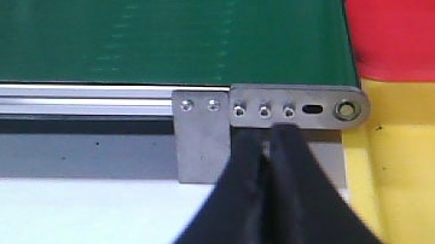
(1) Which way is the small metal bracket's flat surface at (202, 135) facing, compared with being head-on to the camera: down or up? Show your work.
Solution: Normal (right, down, forward): x=-0.10, y=0.60, z=-0.79
Result: Down.
